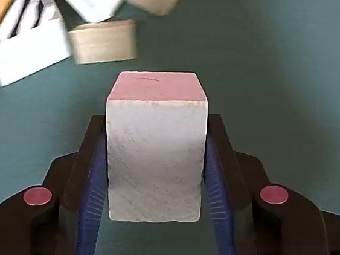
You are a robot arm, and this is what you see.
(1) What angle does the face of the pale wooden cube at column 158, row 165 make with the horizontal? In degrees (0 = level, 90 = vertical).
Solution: 49 degrees
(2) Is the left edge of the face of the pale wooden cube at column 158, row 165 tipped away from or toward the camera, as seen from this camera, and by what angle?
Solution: Away by 5 degrees
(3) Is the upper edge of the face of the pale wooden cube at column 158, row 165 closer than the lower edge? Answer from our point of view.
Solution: Yes
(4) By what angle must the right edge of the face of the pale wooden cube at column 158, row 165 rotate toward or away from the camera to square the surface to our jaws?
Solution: Turn it away from the camera by 5 degrees
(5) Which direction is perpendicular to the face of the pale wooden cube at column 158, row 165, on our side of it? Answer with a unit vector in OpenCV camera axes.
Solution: (-0.04, 0.41, -0.91)
